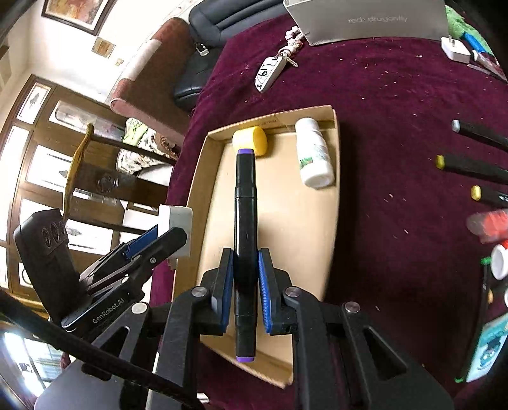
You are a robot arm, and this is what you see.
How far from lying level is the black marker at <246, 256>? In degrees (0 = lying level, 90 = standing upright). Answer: 4 degrees
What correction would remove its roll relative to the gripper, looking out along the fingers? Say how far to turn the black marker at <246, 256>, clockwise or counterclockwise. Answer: turn it CW by 1 degree
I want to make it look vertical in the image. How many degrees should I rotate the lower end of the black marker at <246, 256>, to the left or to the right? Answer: turn it left by 1 degree
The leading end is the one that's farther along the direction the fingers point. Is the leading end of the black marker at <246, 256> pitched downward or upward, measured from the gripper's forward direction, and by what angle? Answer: up by 63 degrees
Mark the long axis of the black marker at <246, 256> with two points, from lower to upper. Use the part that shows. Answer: <247, 362> and <244, 148>
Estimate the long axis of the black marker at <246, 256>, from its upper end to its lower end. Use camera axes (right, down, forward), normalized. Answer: (0.02, 0.98, -0.21)
